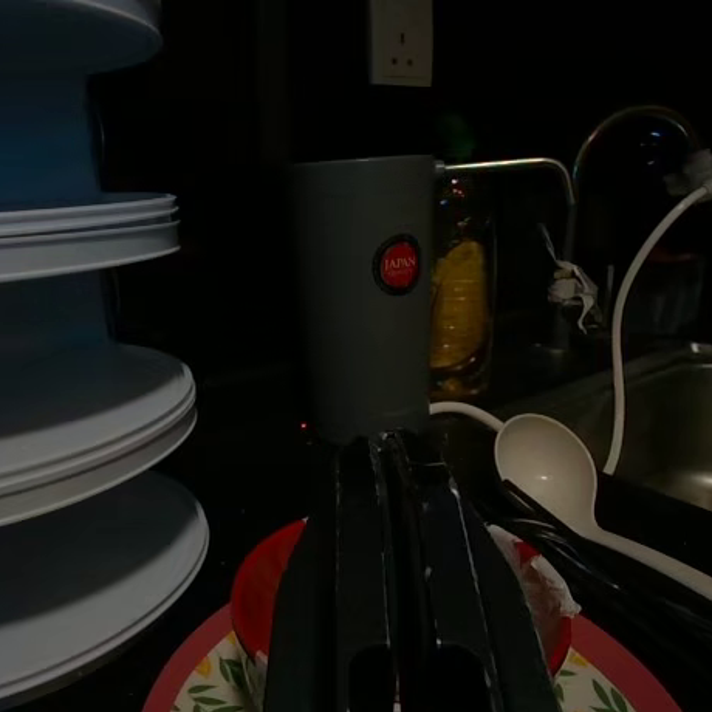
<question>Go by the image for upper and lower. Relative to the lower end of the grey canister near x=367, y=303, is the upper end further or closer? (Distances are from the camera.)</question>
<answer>Closer.</answer>
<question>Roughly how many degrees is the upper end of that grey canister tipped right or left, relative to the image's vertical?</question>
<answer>2 deg left.</answer>
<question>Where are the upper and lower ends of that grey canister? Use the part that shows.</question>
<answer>x=362, y=159 and x=370, y=441</answer>
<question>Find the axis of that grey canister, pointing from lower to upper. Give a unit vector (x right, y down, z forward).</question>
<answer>[-0.03, -0.94, -0.33]</answer>
